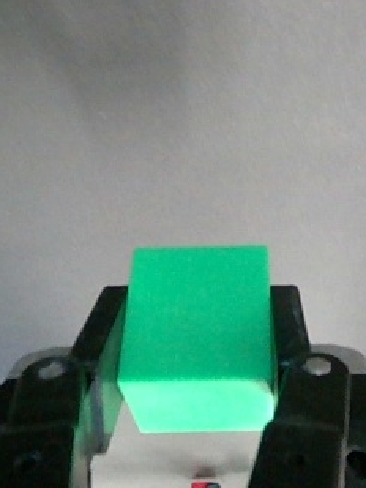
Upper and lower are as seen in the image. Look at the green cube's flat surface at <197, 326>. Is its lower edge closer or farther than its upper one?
closer
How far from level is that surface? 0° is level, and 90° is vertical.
83°
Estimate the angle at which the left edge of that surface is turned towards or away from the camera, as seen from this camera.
away by 7°
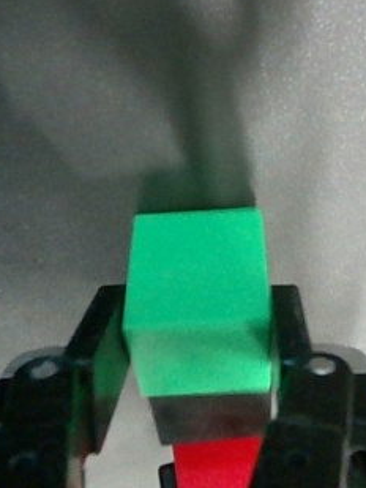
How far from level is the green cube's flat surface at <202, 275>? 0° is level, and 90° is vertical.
84°
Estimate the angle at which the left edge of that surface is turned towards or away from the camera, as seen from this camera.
away by 3°
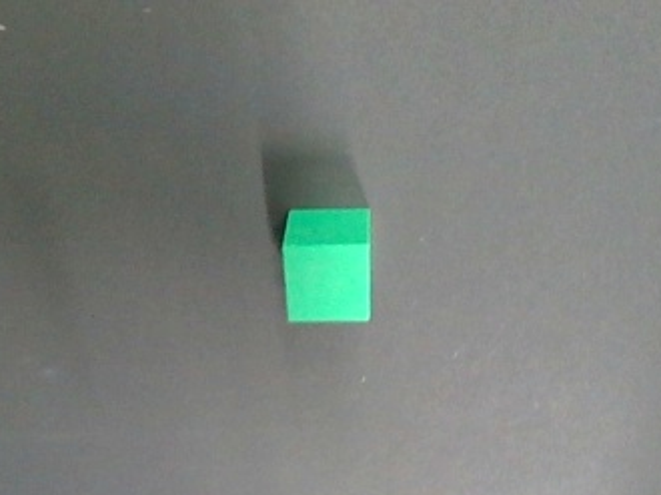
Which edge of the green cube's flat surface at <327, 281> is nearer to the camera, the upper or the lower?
upper
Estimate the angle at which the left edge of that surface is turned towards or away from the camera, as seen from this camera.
away by 6°
